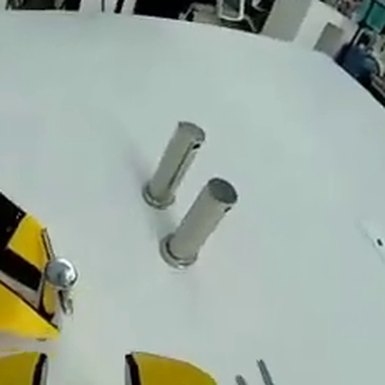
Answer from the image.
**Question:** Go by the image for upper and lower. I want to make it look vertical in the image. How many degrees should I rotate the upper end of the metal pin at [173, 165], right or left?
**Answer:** Turn it left by 27°.

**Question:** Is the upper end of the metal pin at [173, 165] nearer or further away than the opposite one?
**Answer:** Nearer.

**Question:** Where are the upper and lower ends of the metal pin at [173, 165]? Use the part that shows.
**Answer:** [194, 124] and [152, 206]

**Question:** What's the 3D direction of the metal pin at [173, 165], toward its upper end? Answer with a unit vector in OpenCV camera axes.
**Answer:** [0.41, -0.66, -0.62]

